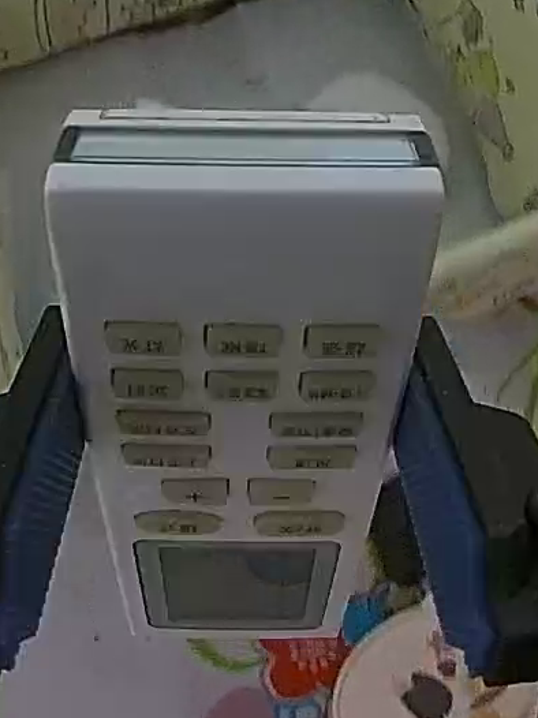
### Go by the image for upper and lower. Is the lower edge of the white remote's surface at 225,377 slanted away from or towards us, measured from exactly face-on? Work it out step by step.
Normal (right, down, forward): (0.02, 0.72, -0.70)
Result: Away from us.

